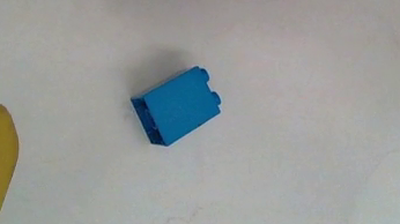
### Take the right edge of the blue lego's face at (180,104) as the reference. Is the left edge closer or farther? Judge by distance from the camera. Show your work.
Normal (right, down, forward): [0.36, -0.01, -0.93]
Result: closer

